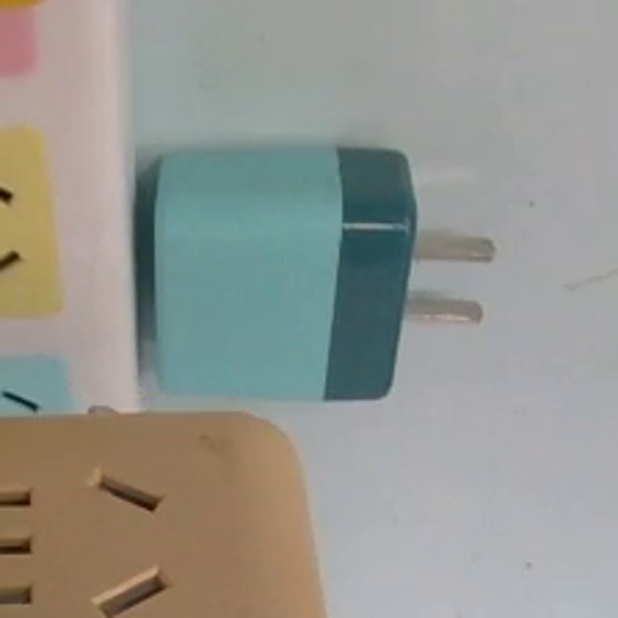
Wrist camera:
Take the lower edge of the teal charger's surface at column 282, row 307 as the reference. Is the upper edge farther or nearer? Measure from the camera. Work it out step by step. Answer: Normal (right, down, forward): [0.05, 0.48, -0.88]
Result: nearer
